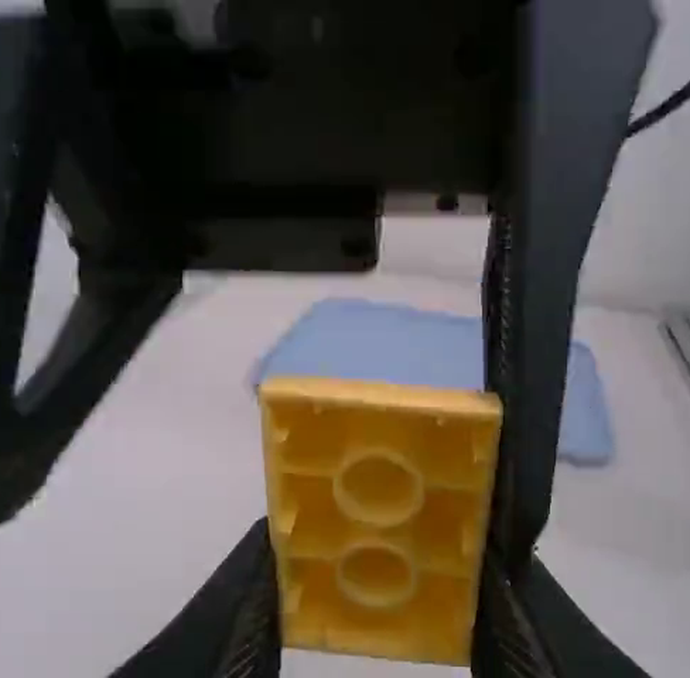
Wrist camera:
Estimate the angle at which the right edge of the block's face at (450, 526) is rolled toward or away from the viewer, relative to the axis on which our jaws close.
6 degrees toward
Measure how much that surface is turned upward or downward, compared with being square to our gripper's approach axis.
7 degrees up
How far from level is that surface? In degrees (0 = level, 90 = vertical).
83 degrees
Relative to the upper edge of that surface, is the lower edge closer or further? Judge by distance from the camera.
further
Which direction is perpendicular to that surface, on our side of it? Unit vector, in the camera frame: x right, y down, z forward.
(-0.15, 0.32, -0.94)
